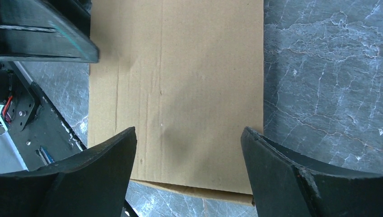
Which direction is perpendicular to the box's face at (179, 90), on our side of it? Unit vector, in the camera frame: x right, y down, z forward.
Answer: [-0.30, -0.06, -0.95]
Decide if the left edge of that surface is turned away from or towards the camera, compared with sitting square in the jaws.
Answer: Away.
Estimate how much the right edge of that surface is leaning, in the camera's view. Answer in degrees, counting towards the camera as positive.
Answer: 21
